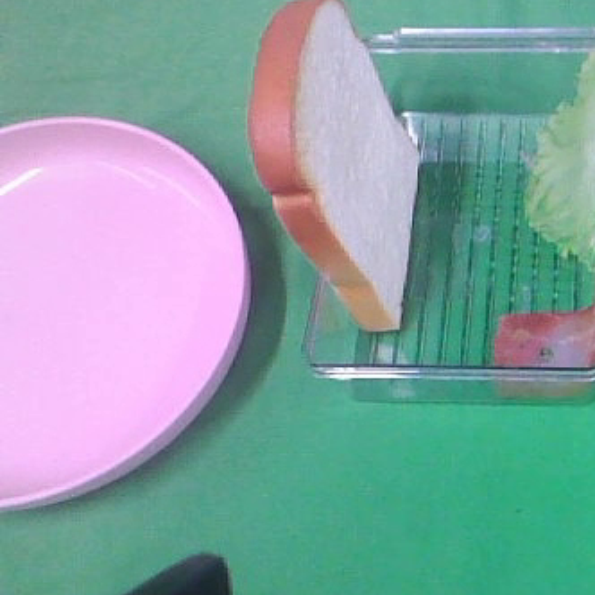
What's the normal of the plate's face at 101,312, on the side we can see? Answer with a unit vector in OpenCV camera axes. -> [-0.33, -0.45, -0.83]
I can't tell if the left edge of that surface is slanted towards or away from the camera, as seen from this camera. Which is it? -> Away.
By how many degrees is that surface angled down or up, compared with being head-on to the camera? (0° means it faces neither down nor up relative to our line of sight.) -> Up by 29 degrees.
